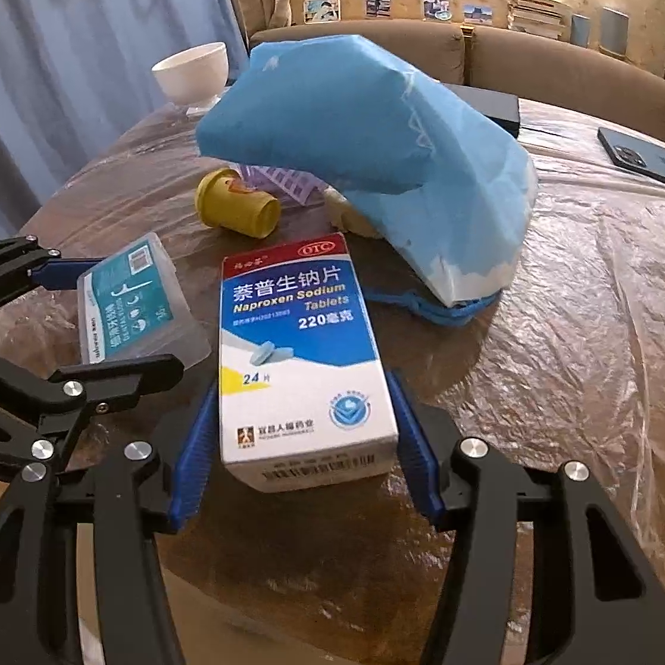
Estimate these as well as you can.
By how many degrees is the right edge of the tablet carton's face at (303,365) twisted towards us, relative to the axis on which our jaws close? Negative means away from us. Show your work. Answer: Normal (right, down, forward): [-0.11, -0.53, -0.84]
Line between the fingertips: [1.00, 0.00, 0.07]
Result: 10
